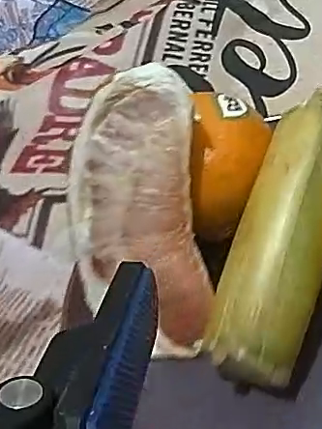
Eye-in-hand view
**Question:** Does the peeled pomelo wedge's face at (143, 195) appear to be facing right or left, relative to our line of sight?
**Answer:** Left.

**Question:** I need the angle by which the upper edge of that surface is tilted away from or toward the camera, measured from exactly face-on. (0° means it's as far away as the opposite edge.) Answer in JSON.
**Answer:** {"direction": "toward", "degrees": 5}

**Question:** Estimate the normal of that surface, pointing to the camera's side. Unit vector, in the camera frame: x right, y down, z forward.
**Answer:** x=-0.20, y=0.11, z=-0.97

